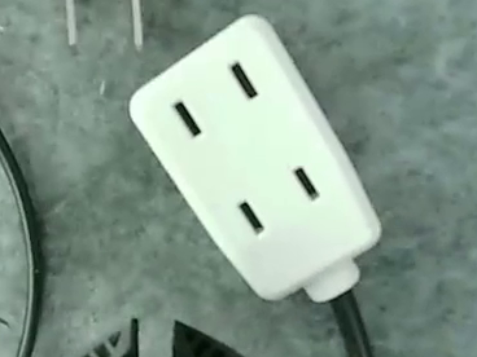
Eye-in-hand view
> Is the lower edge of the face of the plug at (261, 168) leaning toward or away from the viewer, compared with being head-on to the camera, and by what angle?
7° away
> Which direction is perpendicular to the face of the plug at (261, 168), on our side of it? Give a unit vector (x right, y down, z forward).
x=-0.03, y=0.14, z=-0.99
